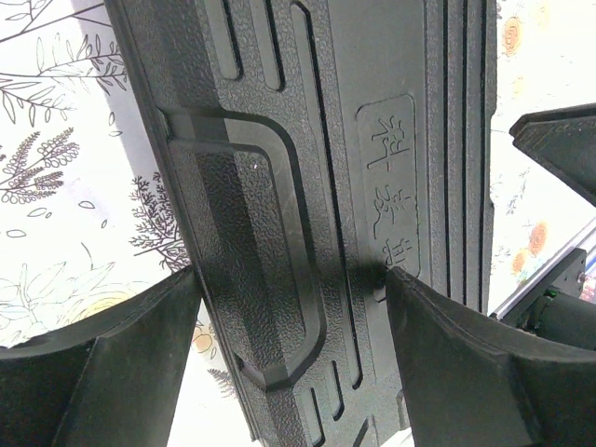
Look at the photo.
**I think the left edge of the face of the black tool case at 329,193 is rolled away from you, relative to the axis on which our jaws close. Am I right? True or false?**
False

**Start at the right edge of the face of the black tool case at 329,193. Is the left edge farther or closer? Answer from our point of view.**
Closer

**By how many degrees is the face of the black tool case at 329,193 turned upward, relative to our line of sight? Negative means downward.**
-12

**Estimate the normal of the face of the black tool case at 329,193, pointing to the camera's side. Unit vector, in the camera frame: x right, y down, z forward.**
[0.55, 0.23, -0.80]

